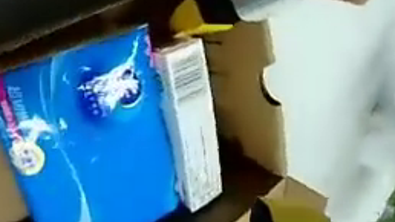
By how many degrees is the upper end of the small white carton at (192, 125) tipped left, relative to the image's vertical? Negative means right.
8

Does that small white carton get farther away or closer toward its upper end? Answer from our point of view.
Closer.

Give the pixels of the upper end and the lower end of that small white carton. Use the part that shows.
(178, 39) and (201, 210)

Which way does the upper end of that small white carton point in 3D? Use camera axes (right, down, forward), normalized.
[-0.14, -0.91, -0.40]

